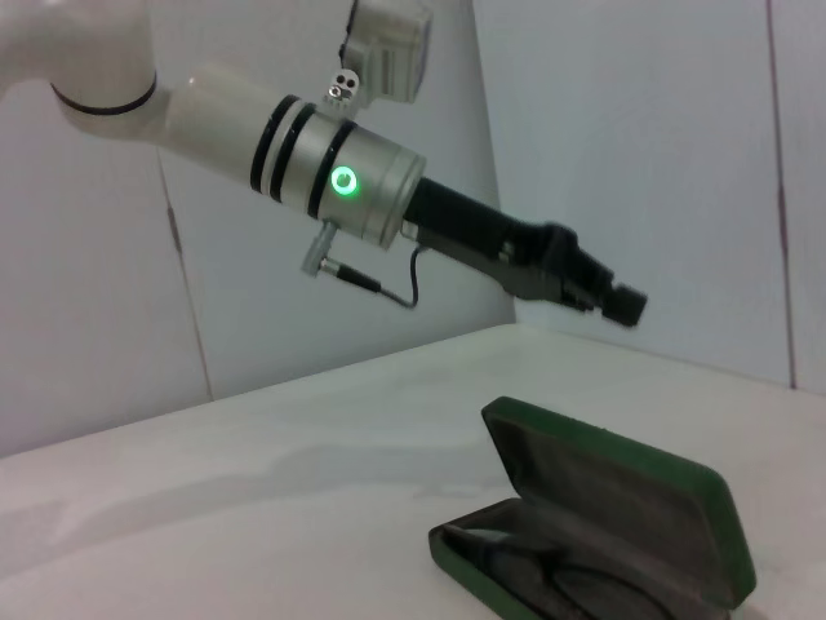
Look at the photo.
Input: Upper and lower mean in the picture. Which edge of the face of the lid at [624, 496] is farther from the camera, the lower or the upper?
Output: the lower edge
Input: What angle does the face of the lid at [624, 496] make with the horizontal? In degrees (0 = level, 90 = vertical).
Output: 73°
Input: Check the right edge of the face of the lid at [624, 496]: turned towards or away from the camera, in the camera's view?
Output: towards the camera
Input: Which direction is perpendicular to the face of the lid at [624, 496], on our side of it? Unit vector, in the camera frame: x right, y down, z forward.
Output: [-0.77, 0.50, -0.39]
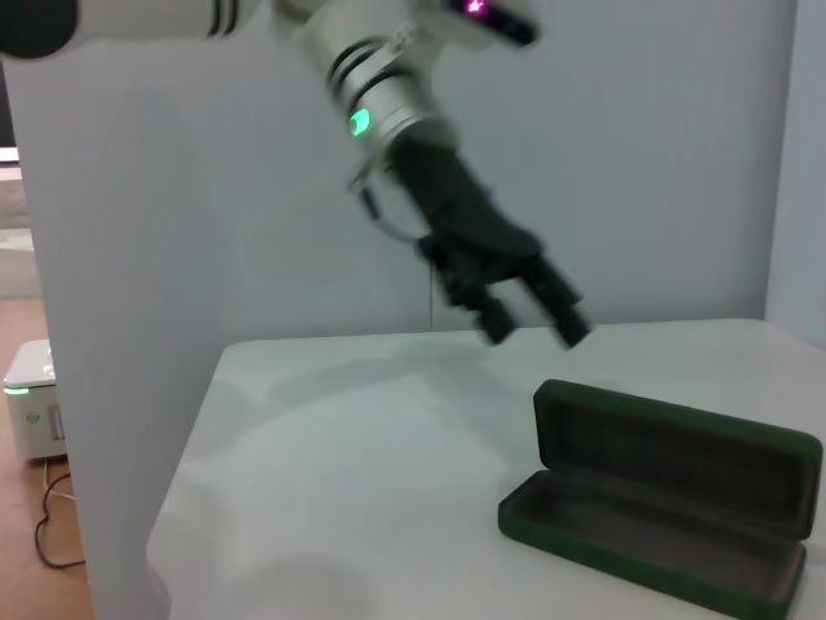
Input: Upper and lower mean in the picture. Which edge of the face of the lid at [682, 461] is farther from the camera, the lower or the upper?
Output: the lower edge
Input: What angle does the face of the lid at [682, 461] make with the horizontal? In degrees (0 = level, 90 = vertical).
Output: 83°
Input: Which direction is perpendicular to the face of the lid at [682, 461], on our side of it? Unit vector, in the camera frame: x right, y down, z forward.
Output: [-0.55, 0.36, -0.75]
